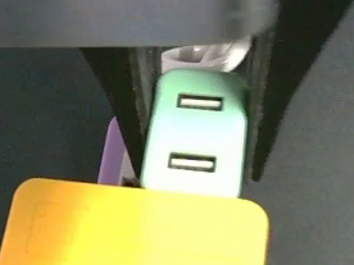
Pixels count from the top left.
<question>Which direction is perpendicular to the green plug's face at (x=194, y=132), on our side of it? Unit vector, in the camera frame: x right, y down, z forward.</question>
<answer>x=-0.05, y=-0.43, z=-0.90</answer>
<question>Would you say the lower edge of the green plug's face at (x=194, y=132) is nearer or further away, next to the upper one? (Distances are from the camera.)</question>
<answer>Nearer.</answer>
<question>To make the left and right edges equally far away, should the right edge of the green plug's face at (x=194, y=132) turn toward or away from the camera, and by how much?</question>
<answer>Turn it away from the camera by 1 deg.</answer>
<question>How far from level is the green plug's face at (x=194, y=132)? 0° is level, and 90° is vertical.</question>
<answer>1 deg.</answer>
